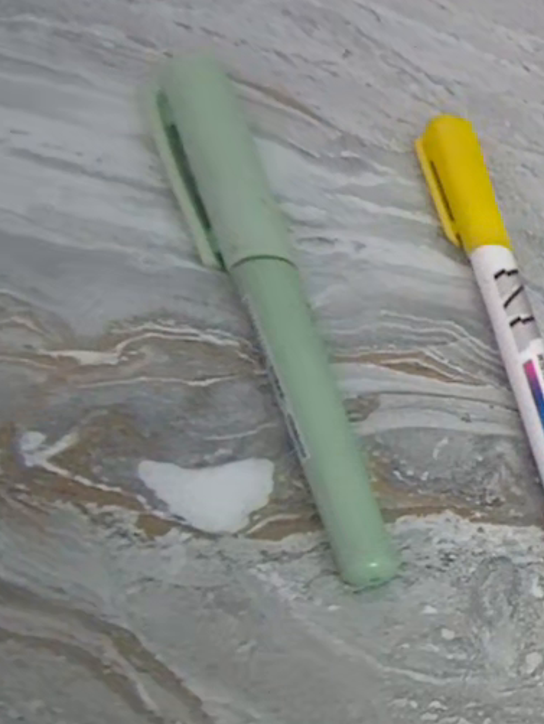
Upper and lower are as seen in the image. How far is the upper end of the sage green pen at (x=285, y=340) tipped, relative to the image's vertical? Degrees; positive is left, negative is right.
22
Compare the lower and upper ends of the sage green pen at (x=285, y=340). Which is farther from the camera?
upper
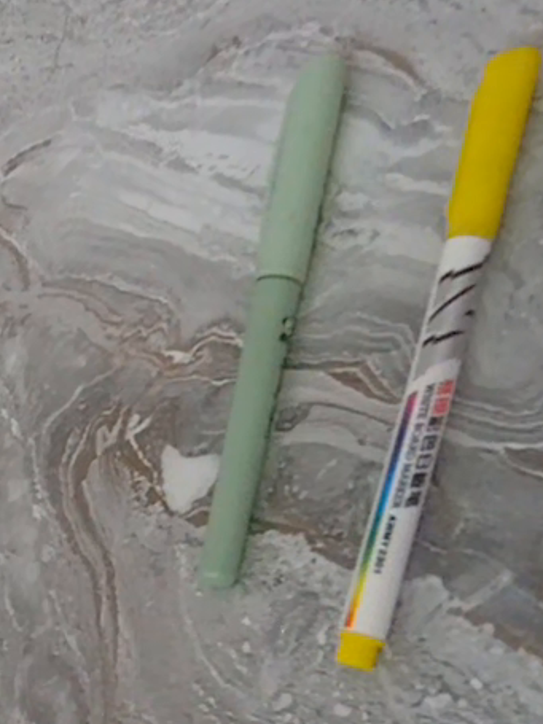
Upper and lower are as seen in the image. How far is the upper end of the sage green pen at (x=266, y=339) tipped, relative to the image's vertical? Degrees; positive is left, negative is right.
-11
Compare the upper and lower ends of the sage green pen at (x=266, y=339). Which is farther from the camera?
upper
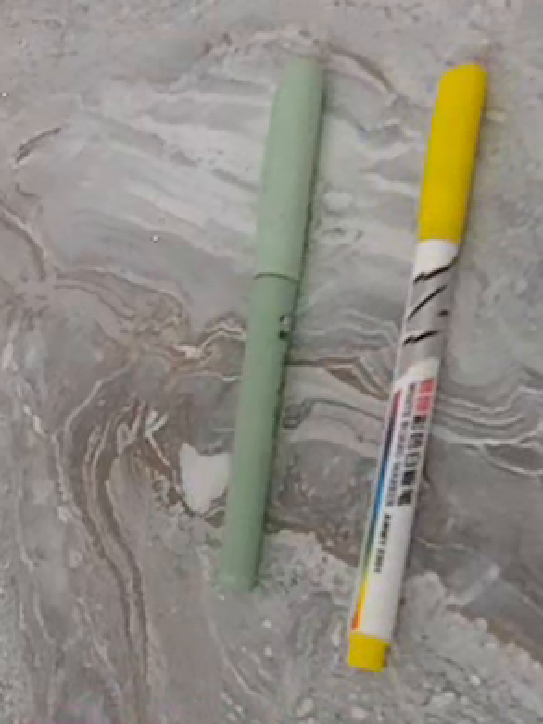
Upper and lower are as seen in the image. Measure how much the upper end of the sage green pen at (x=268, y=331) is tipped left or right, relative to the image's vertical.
right by 7°
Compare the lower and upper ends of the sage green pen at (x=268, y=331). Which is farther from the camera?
upper
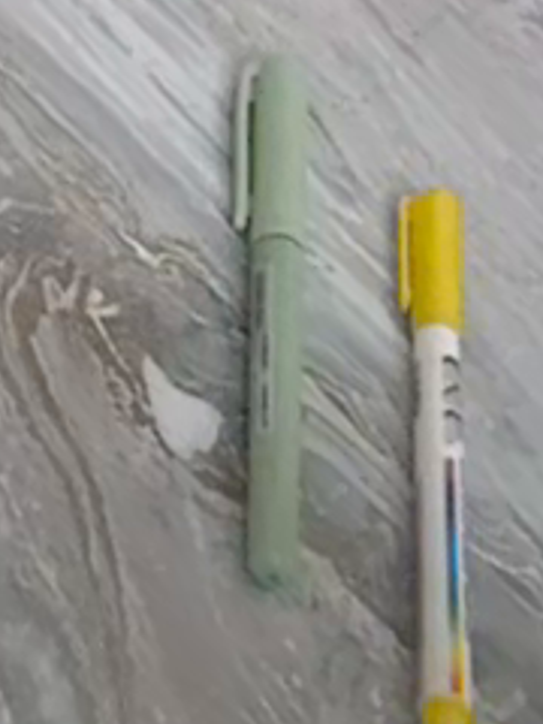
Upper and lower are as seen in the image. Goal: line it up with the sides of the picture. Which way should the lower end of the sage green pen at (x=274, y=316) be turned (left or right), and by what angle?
0°
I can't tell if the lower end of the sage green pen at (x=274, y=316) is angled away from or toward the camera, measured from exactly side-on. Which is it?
toward
